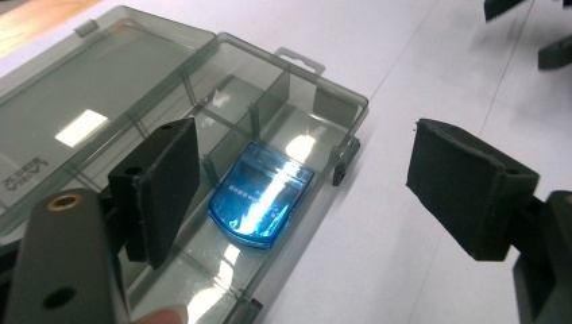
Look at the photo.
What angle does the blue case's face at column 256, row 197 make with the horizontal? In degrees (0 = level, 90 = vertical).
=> 5 deg
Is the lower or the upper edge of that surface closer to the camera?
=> lower
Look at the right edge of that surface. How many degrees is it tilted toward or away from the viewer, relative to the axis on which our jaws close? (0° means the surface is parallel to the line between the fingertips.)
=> away by 1 deg
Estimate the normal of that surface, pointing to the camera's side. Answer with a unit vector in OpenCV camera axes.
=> x=0.01, y=-0.58, z=-0.81
